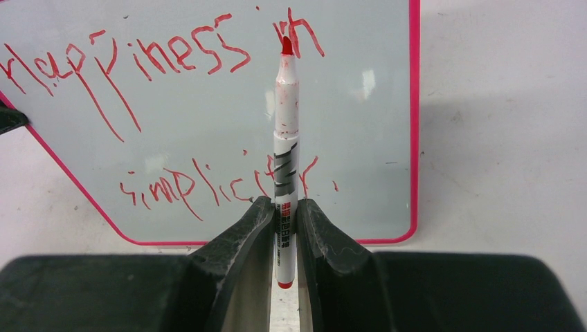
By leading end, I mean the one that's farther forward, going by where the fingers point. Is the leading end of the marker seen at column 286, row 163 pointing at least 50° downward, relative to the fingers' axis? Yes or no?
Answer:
no
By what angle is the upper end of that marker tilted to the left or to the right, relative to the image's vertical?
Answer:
right by 1°
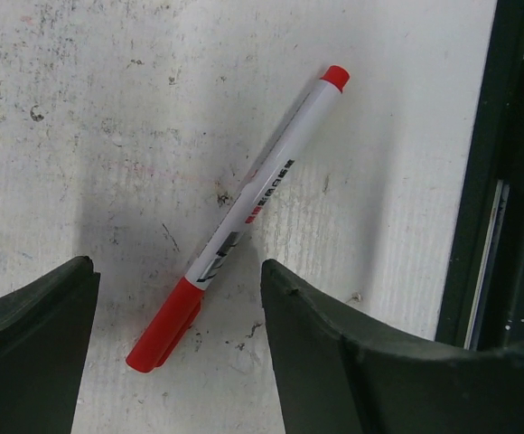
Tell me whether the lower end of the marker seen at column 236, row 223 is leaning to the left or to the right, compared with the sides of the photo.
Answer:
left
